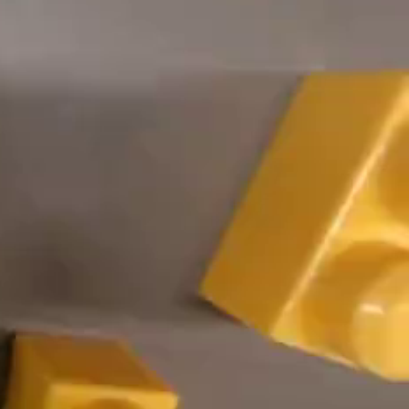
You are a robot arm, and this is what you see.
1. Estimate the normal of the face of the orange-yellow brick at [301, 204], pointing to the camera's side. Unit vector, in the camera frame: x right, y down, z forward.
(-0.82, -0.34, -0.46)
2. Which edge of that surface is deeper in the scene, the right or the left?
left
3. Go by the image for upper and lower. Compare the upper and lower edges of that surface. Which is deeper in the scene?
upper
